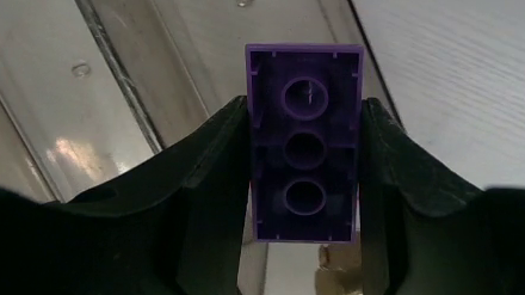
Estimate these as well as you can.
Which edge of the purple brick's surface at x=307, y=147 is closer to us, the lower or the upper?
Upper.
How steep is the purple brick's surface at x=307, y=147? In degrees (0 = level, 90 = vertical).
6 degrees.
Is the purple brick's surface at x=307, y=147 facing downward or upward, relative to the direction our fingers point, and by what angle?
Up by 45 degrees.
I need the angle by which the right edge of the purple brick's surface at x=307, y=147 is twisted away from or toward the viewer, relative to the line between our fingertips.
Away by 1 degree.
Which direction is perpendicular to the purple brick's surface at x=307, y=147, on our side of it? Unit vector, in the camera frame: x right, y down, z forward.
(-0.11, 0.29, -0.95)
